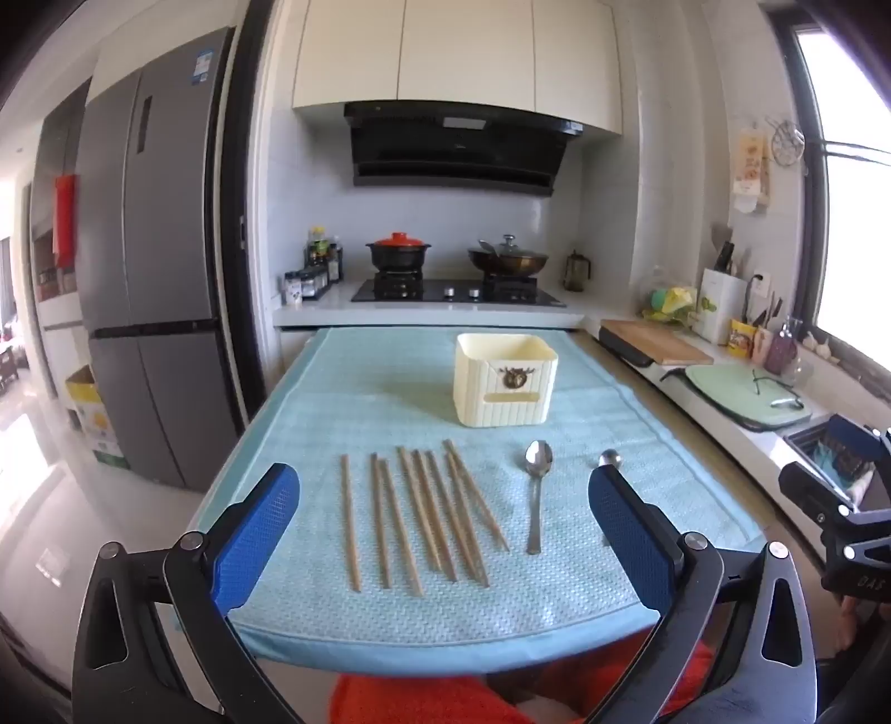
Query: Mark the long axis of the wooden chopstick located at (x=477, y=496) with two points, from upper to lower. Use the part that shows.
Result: (x=447, y=439) and (x=508, y=551)
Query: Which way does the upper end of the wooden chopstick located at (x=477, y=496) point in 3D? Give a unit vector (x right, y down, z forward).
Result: x=-0.29, y=-0.38, z=0.88
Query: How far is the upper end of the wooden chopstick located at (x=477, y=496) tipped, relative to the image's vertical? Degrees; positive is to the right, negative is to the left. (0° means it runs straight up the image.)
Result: -28
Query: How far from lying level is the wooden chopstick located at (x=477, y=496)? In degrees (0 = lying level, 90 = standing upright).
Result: 0°.
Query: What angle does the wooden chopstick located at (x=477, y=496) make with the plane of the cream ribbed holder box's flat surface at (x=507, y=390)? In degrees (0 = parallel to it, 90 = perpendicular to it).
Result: 79°.
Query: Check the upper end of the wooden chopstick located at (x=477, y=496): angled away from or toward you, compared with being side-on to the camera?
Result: Away.
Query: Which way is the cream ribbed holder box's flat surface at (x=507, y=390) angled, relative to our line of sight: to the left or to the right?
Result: Right.
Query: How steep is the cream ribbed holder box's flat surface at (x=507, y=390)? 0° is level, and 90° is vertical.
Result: 89°.
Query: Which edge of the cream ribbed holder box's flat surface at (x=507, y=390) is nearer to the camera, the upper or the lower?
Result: Upper.
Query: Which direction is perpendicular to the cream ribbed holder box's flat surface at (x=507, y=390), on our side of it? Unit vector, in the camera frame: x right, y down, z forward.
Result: x=0.10, y=0.41, z=-0.91
